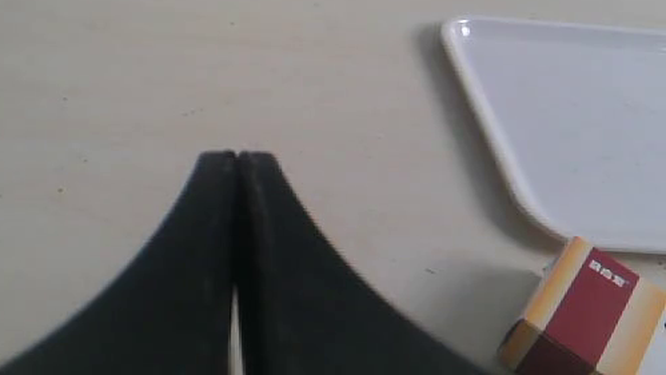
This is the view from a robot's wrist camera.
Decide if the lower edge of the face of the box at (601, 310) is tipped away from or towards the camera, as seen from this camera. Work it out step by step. Normal (right, down, forward): [0.19, -0.65, -0.73]
Result: Towards.
